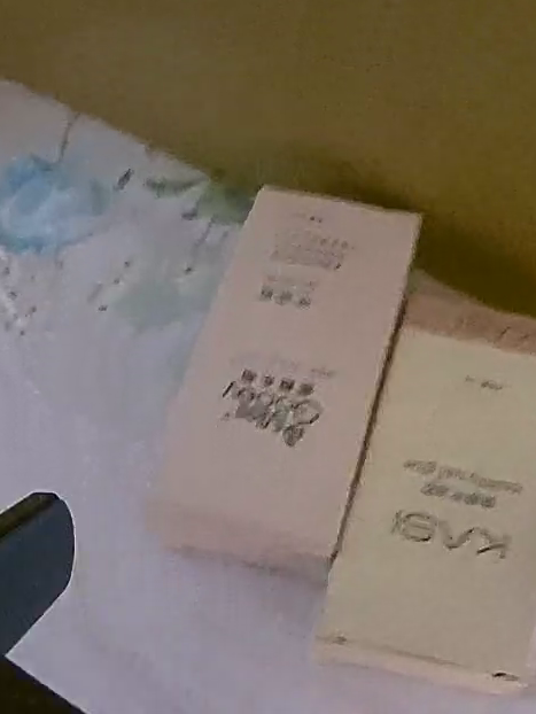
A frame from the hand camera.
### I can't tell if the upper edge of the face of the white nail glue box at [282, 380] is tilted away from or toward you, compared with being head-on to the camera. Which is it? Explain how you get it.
Normal (right, down, forward): [-0.09, -0.47, -0.88]
Result: Away.

